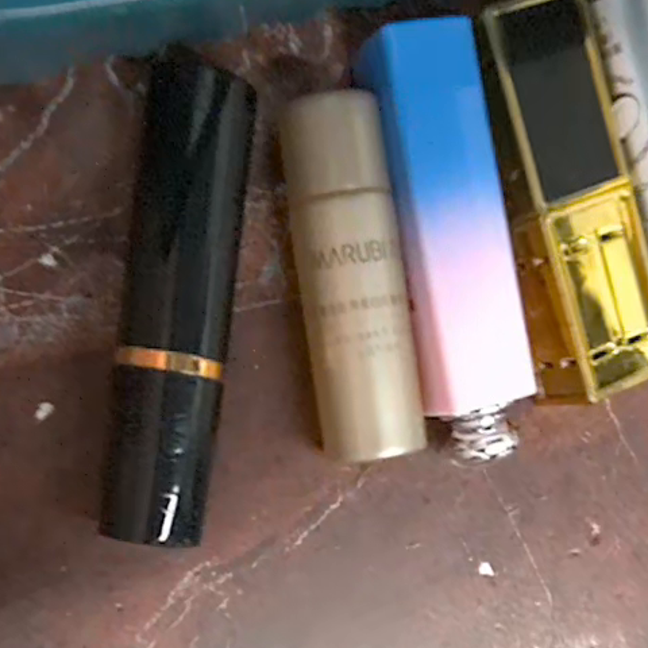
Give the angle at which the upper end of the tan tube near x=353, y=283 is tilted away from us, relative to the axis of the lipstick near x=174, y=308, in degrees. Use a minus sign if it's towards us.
-8
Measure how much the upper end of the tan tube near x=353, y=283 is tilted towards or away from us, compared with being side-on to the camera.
5° away.
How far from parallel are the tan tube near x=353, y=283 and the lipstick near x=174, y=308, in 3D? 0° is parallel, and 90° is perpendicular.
17°.
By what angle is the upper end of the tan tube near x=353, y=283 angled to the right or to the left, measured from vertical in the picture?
8° left.
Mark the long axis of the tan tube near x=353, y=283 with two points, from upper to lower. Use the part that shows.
x=326, y=93 and x=377, y=459
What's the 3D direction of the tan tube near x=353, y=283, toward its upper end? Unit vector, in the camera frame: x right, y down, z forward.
(-0.15, -0.99, 0.05)
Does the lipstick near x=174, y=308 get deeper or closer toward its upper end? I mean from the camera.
Deeper.
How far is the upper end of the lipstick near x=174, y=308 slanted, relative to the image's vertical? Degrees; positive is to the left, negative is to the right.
-6
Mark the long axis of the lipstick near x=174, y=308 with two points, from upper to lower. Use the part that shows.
x=203, y=55 and x=148, y=543
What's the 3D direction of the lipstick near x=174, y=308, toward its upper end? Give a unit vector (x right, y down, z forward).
(0.12, -0.98, 0.18)
